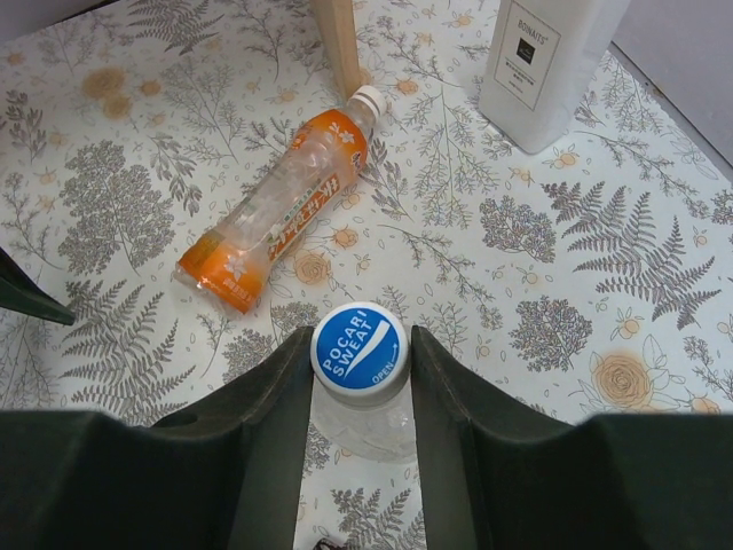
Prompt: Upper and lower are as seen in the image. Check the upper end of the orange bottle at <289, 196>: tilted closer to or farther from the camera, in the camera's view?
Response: farther from the camera

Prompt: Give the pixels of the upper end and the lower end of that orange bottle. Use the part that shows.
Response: <379, 93> and <201, 298>

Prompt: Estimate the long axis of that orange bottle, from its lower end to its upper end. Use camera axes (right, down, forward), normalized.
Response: x=0.57, y=-0.76, z=0.30

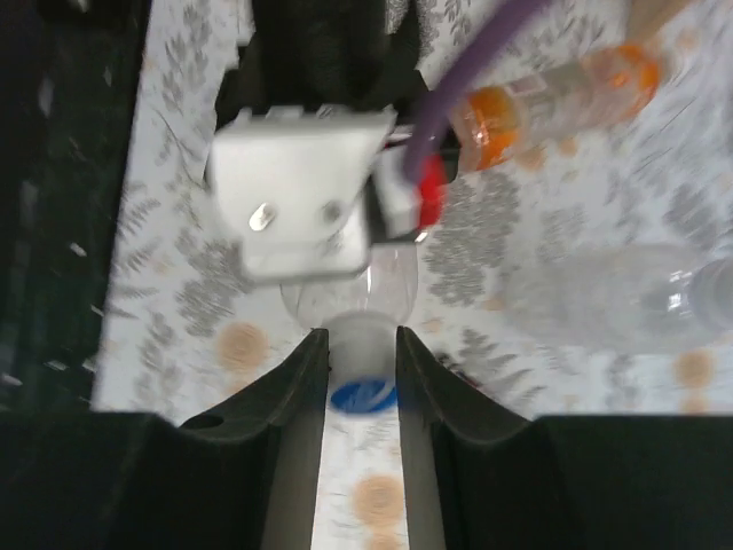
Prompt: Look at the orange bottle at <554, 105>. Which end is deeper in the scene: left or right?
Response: the right end

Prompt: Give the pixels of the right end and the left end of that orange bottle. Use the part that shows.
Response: <677, 61> and <453, 141>

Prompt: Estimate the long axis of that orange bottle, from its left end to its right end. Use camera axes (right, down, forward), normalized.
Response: x=0.92, y=-0.36, z=0.12

